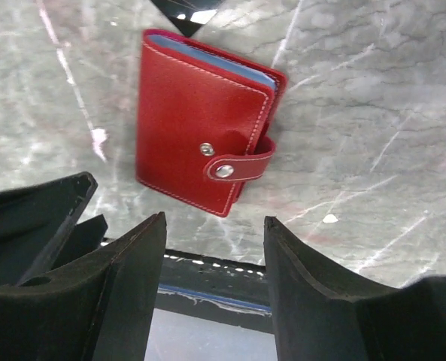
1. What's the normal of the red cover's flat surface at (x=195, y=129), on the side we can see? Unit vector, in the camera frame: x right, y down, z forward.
x=-0.30, y=0.66, z=-0.69
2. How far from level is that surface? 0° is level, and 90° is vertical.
2°
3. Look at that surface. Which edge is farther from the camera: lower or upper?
Lower
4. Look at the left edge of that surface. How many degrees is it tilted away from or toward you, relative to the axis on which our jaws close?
Away by 17°
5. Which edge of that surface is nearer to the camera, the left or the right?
Right
